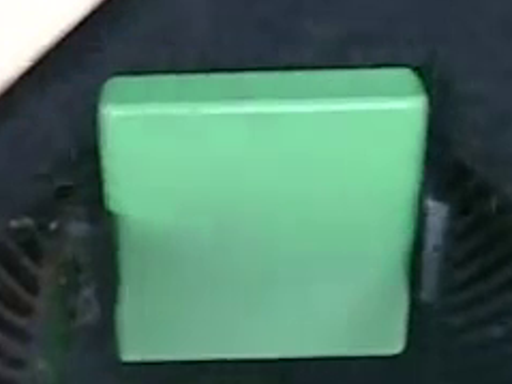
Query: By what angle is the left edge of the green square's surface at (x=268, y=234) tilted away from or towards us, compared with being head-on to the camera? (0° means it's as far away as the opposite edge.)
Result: 3° towards
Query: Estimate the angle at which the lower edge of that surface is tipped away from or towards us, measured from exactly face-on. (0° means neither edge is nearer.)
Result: 37° away
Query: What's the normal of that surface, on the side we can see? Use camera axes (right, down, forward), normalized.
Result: x=0.03, y=0.57, z=-0.82
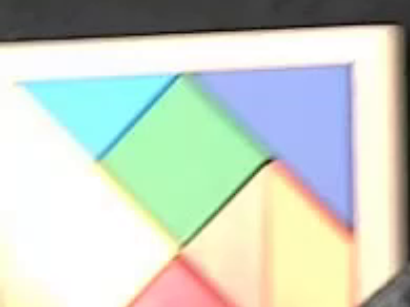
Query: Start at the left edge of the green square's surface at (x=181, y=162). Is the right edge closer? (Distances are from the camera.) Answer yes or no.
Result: yes
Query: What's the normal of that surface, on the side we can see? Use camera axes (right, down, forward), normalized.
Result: x=-0.43, y=0.03, z=-0.90
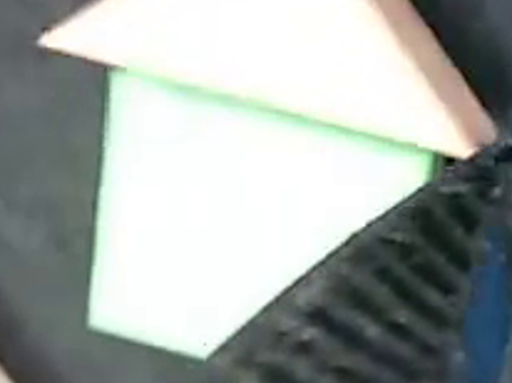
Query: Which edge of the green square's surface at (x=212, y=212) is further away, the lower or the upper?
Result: lower
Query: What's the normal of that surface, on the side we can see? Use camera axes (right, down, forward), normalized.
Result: x=-0.37, y=0.50, z=-0.79
